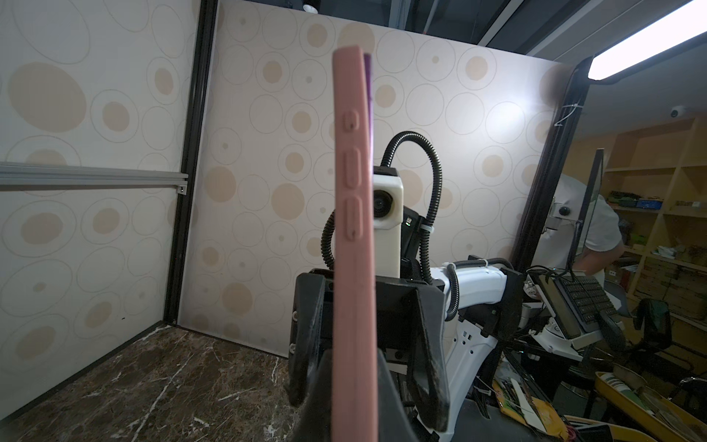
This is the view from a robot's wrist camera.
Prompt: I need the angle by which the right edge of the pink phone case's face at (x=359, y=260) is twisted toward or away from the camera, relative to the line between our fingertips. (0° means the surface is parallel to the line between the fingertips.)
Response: 4° toward the camera.

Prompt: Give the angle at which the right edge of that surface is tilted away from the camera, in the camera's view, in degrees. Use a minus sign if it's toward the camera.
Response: -1

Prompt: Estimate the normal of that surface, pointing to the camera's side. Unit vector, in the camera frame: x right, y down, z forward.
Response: x=-0.04, y=-0.26, z=-0.97

